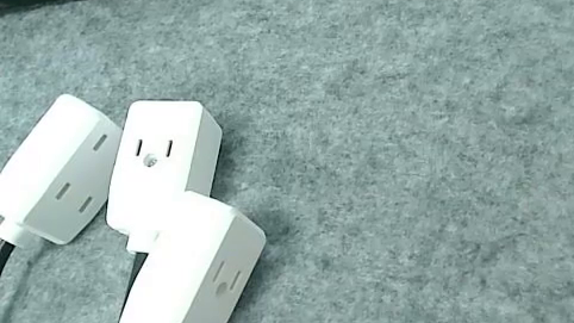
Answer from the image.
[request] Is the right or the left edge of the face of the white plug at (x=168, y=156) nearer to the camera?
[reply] right
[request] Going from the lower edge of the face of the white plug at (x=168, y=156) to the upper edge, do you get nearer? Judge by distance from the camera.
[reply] no
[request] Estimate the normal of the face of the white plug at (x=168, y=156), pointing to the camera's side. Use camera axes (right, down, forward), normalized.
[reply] [-0.31, -0.44, -0.85]
